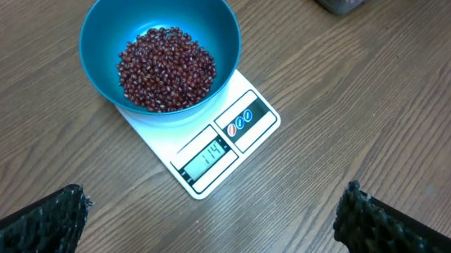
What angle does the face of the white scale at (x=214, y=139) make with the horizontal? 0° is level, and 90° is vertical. 7°
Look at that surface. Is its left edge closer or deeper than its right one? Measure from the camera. closer
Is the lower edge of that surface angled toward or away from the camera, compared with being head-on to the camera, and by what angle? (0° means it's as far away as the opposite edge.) toward by 6°
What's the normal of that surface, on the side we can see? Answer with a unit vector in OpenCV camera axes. [0.19, -0.15, -0.97]
